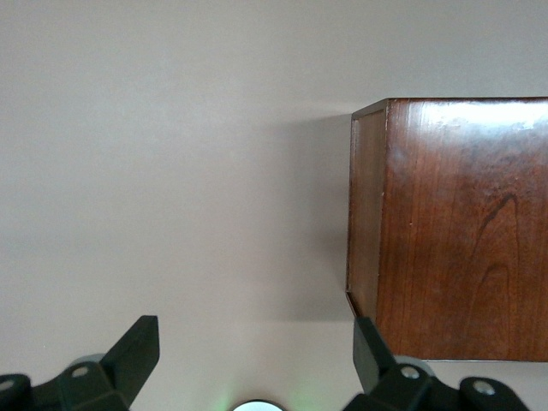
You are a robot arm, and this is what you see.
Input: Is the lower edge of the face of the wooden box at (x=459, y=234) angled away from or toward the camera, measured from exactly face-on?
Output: away
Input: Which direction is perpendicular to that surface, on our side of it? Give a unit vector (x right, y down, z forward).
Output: x=-0.03, y=0.17, z=-0.98
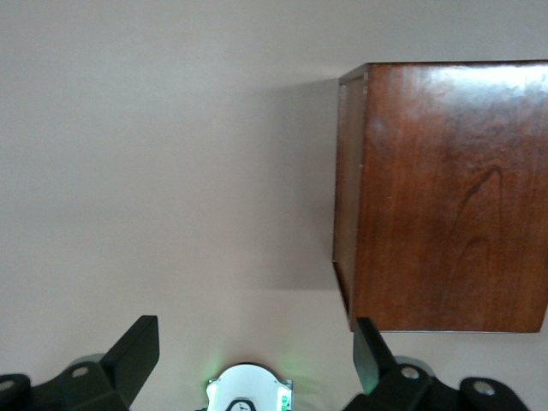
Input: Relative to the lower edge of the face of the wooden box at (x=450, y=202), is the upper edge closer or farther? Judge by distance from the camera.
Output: closer
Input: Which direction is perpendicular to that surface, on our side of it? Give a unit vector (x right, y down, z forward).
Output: x=-0.05, y=0.28, z=-0.96
